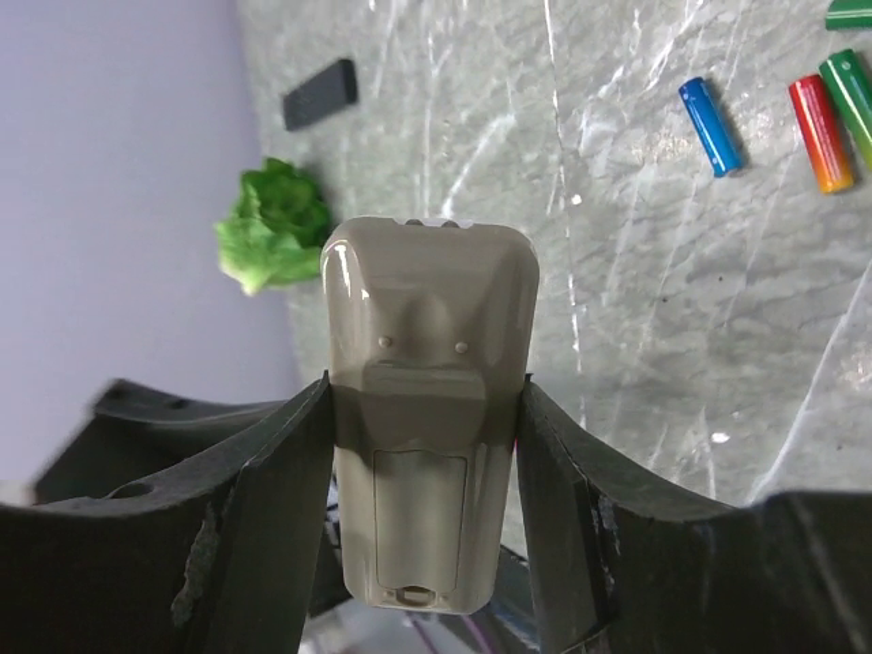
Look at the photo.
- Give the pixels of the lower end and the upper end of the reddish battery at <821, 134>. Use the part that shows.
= <839, 191> and <803, 77>
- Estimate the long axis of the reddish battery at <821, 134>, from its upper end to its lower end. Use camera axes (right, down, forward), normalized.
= x=0.25, y=0.97, z=-0.06
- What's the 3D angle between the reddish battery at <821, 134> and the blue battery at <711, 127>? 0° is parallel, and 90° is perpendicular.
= 7 degrees
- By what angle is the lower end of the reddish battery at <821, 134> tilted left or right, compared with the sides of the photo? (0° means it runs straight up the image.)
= 17 degrees right
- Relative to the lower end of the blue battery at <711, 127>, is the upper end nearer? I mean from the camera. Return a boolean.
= False
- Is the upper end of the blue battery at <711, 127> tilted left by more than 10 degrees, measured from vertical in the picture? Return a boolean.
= True
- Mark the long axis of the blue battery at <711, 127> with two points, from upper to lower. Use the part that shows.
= <689, 80> and <732, 172>
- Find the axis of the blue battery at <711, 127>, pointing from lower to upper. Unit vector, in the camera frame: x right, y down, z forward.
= x=-0.33, y=-0.93, z=0.15
